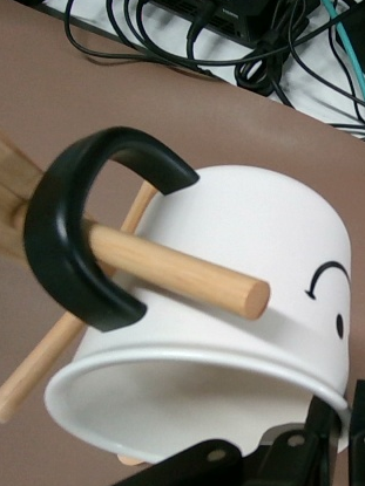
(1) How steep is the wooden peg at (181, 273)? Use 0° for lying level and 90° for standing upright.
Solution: 16°
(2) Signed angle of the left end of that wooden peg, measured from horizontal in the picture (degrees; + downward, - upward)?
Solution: -20
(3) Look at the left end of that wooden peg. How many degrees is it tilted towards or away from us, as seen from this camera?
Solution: 36° away
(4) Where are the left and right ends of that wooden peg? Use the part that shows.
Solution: (84, 237) and (267, 304)
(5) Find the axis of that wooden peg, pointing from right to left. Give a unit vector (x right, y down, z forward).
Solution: [-0.76, -0.28, 0.59]
